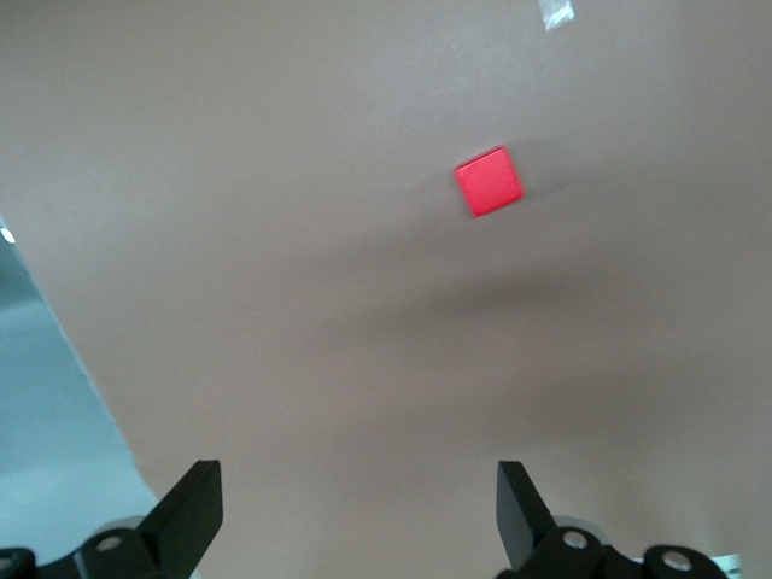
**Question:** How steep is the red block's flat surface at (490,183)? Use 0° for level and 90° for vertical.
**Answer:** 2°.

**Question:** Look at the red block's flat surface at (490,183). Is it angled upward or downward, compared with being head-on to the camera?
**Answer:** Down.

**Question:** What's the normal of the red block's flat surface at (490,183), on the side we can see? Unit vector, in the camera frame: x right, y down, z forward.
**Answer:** (-0.20, 0.36, -0.91)

